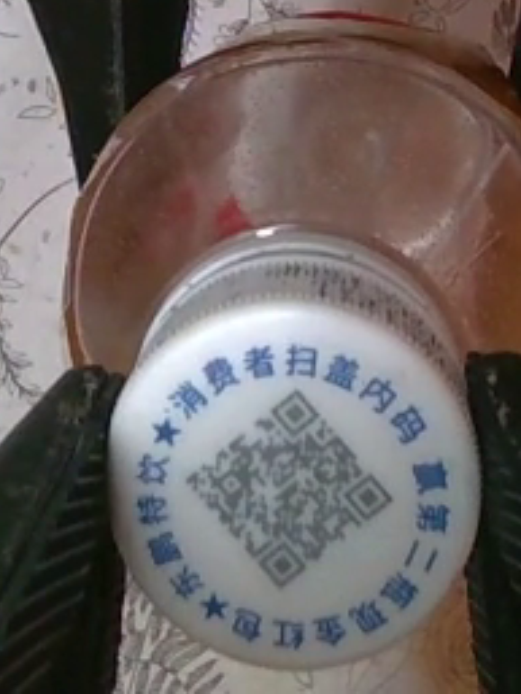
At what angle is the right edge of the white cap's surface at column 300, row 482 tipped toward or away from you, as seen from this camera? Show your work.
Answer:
Normal (right, down, forward): (-0.08, 0.41, -0.91)
Result: 3° toward me
